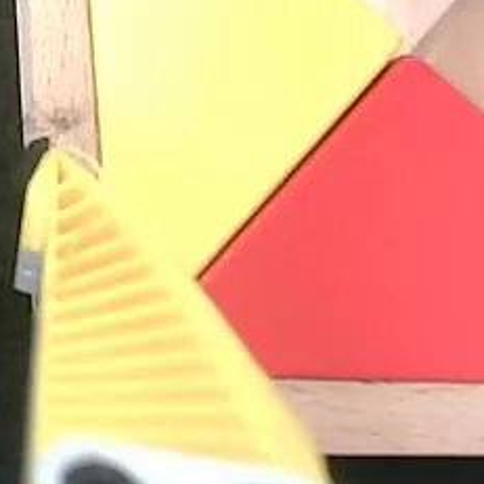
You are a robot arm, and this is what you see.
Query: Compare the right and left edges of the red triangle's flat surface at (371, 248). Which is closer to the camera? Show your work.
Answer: Normal (right, down, forward): (0.43, -0.02, -0.90)
Result: the left edge
